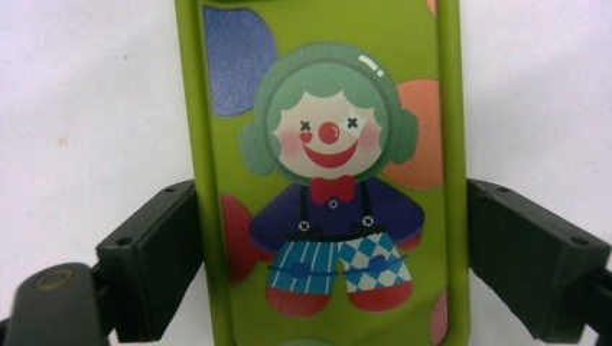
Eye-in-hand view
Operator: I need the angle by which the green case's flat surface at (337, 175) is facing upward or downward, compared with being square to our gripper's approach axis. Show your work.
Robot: Normal (right, down, forward): (0.00, 0.09, -1.00)
Fingers: (0.00, -0.30, 0.95)
Result: 12° upward.
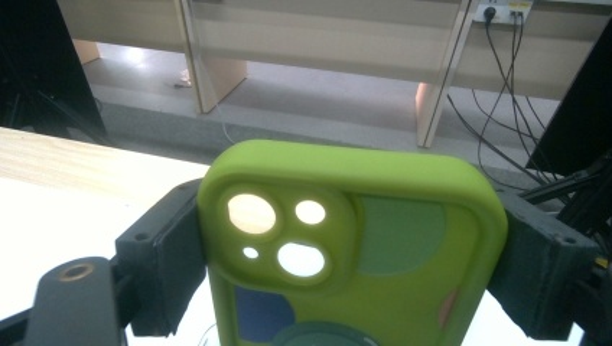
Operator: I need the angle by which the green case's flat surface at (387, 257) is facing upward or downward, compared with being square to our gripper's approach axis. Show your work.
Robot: Normal (right, down, forward): (-0.10, 0.35, -0.93)
Fingers: (0.00, -0.31, 0.95)
Result: 3° downward.
